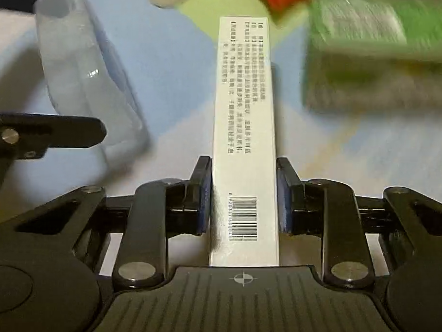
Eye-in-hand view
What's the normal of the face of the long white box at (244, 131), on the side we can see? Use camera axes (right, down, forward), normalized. [-0.07, -0.40, -0.92]
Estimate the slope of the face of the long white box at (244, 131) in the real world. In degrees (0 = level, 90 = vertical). 5 degrees.
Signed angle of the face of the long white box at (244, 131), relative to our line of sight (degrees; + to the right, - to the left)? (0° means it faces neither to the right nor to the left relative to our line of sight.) -1
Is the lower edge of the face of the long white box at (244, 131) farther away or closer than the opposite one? Closer.
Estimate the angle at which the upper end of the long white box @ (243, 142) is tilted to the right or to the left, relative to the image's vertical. 1 degree left.
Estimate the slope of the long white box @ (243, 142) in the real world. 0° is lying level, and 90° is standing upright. 5 degrees.
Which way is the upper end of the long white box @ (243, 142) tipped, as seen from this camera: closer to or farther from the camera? Farther.
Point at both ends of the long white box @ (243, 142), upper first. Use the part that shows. (241, 16) and (245, 266)
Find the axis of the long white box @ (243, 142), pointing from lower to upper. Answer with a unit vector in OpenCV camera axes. [0.02, -0.92, 0.40]
